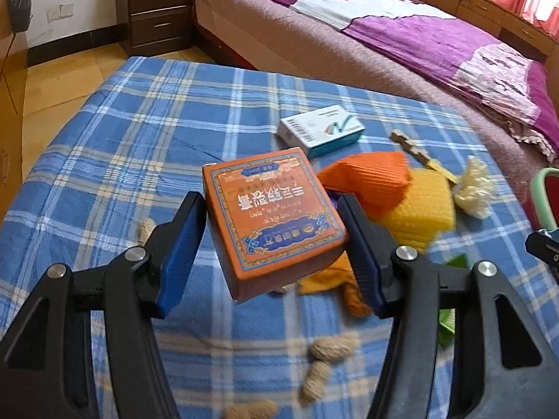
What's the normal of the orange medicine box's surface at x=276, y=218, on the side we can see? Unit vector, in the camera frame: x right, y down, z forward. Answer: [0.15, -0.39, -0.91]
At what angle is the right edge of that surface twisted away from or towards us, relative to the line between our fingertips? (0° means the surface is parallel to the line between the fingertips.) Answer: away by 7°
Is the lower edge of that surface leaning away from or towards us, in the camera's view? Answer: towards
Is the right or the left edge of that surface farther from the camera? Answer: right
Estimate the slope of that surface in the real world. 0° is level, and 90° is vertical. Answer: 12°
